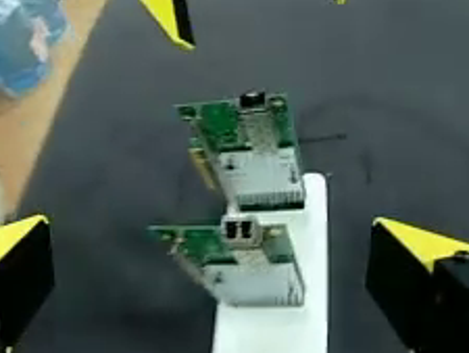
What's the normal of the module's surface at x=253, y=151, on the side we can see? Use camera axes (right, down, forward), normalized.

(-0.09, 0.84, -0.53)

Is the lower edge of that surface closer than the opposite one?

no

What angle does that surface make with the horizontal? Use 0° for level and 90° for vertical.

88°

